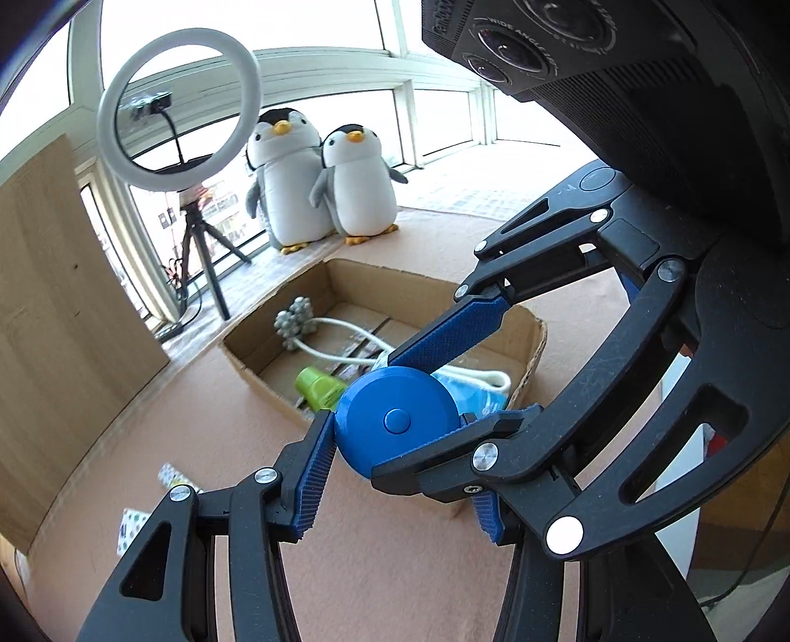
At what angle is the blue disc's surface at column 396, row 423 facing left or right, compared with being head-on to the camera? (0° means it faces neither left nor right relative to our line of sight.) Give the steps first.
Normal (right, down, forward): [-0.01, -0.53, -0.85]
Result: 0°.
